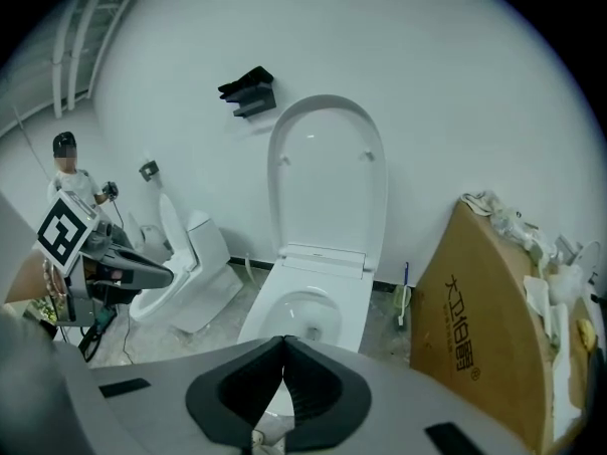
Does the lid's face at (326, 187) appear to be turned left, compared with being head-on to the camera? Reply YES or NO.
YES
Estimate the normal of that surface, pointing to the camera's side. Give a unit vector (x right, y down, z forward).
(-0.33, 0.35, -0.88)
